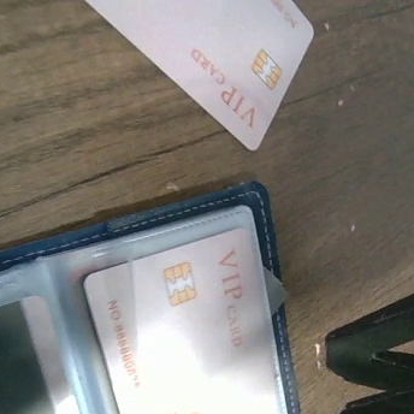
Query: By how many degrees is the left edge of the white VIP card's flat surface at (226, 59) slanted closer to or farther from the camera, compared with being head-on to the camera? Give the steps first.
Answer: Normal (right, down, forward): (0.55, -0.04, -0.83)
Result: closer by 37 deg
